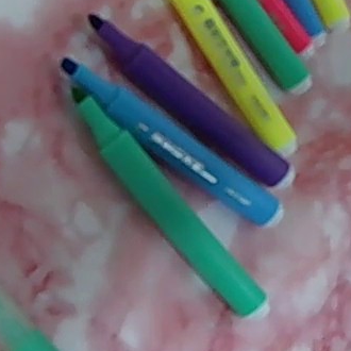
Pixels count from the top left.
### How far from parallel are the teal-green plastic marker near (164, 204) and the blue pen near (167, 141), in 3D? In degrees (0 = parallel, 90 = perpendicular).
19 deg.

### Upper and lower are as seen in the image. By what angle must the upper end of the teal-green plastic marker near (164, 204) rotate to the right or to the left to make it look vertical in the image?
Turn it 40 deg right.

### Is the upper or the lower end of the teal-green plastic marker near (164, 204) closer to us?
Upper.

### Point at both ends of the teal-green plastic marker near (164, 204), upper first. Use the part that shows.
(73, 89) and (262, 315)

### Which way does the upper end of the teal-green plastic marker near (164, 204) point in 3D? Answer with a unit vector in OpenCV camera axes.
(-0.63, -0.75, -0.18)

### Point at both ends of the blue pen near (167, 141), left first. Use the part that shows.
(63, 58) and (277, 222)

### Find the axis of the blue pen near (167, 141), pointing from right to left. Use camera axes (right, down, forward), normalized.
(-0.75, -0.53, -0.38)

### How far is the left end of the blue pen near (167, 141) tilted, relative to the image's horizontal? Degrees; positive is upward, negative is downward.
38

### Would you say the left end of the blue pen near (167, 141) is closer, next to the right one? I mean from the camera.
Yes.

